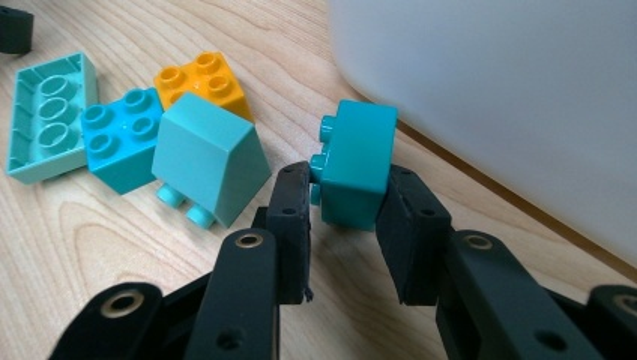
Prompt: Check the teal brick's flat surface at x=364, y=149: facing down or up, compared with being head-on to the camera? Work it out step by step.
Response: Normal (right, down, forward): (-0.01, -0.48, -0.88)
Result: Up.

